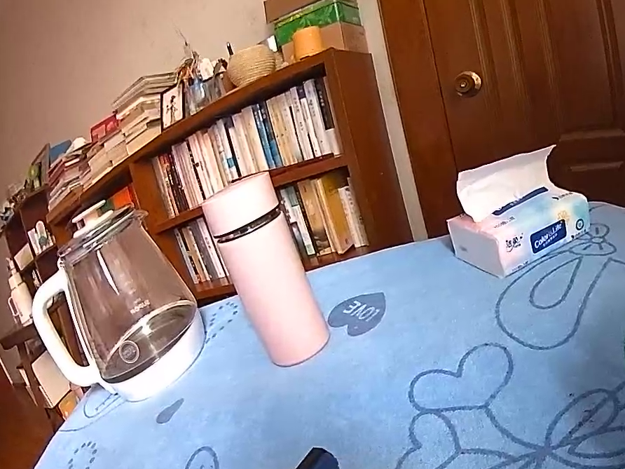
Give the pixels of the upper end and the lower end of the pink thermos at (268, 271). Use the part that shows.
(237, 180) and (306, 360)

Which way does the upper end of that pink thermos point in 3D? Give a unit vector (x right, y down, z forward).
x=-0.32, y=-0.92, z=-0.25

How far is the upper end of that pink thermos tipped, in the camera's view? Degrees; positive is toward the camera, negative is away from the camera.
17

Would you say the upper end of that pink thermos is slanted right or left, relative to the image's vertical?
Left.

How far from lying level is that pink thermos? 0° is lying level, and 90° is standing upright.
89°.

